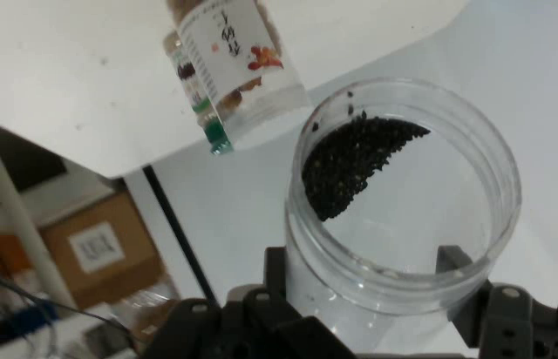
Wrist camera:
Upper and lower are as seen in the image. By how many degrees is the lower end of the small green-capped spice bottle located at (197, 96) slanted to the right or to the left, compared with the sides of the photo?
Right by 25°.
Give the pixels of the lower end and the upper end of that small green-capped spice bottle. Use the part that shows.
(224, 154) and (167, 34)
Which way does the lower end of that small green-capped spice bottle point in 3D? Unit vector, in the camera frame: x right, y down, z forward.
(0.42, 0.90, -0.04)
